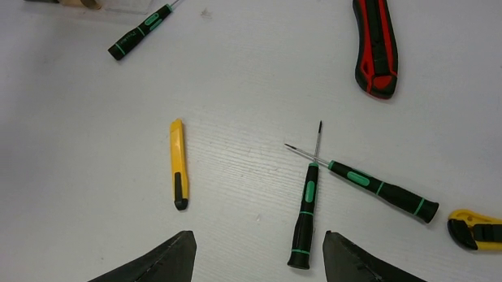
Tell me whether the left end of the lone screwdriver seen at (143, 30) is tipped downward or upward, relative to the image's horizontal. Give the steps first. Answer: Ends: left (111, 55); right (174, 4)
Result: Downward.
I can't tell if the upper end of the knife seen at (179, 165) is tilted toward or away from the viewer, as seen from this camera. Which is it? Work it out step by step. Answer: Ends: upper (175, 119); lower (182, 210)
Axis, lower to upper (right, down, forward): x=-0.14, y=-0.87, z=0.46
Result: Away from the viewer.
